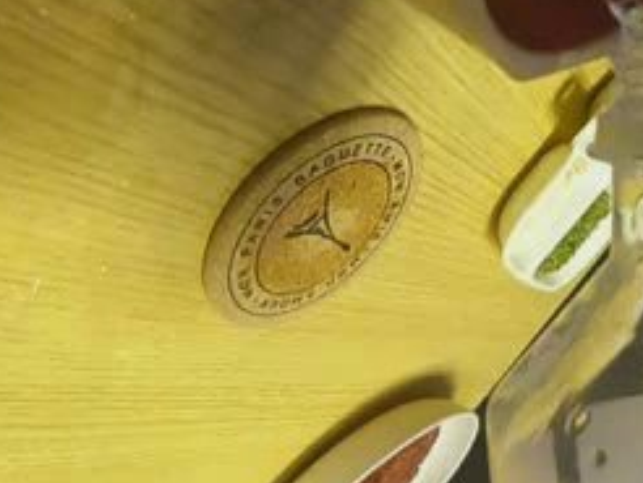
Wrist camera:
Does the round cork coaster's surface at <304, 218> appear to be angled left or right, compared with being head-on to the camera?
Right.
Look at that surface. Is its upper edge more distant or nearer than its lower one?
Nearer.
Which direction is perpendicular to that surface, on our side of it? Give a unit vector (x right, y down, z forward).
x=0.64, y=0.52, z=-0.57
